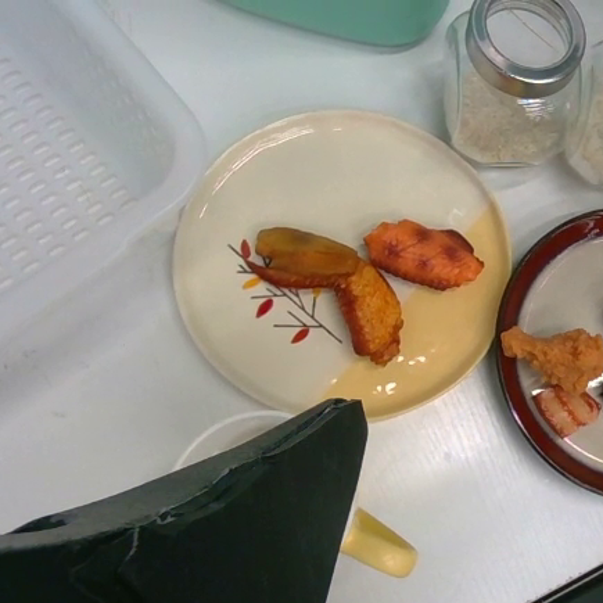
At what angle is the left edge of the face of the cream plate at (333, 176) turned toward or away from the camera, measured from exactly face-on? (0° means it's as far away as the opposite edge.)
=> 5 degrees away from the camera
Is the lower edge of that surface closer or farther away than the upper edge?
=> Closer
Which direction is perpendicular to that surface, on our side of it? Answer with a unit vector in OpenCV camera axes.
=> x=-0.13, y=-0.24, z=-0.96
